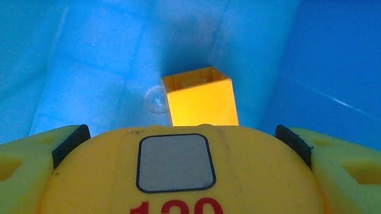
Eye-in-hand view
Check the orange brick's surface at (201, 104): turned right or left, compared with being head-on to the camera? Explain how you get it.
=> Normal (right, down, forward): x=0.20, y=0.31, z=-0.93
Result: Right.
